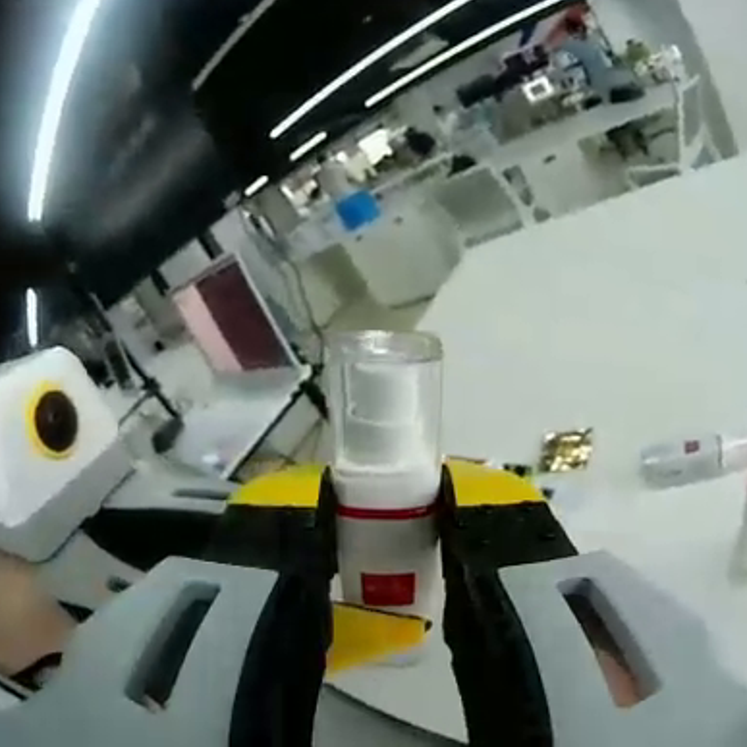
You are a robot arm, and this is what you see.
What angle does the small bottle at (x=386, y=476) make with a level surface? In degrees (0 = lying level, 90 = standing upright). 57 degrees
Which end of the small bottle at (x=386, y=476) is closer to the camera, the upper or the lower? the upper end
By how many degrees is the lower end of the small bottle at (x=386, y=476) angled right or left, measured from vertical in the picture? right by 1 degree
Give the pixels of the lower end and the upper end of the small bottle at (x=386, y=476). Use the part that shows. (x=390, y=618) and (x=383, y=332)
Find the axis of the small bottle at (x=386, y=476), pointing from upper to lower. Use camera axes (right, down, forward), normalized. [0.02, 0.98, 0.22]
